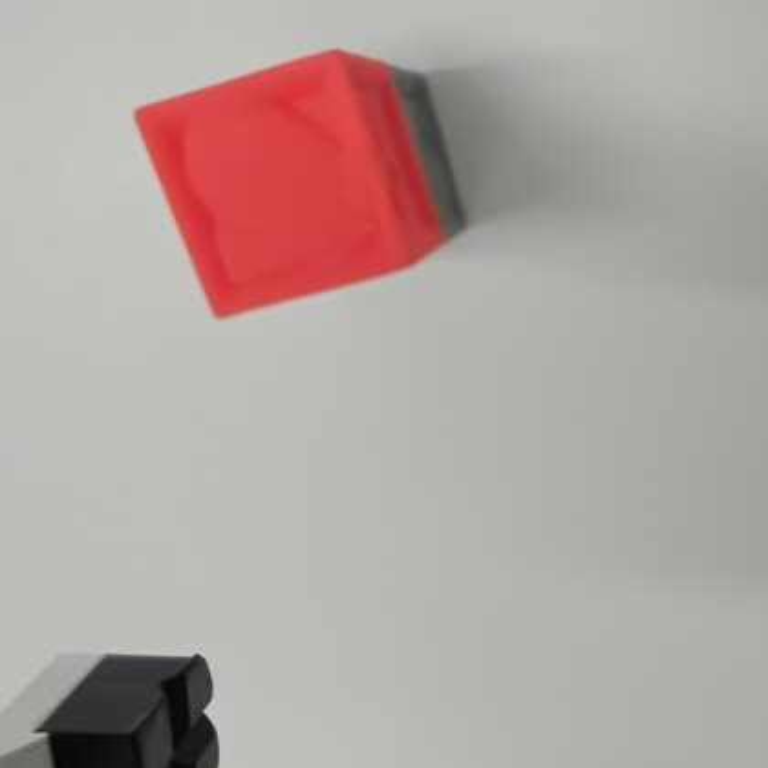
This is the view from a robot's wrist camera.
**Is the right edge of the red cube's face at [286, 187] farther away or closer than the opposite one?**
Closer

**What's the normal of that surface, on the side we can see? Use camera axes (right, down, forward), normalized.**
(-0.23, 0.25, -0.94)

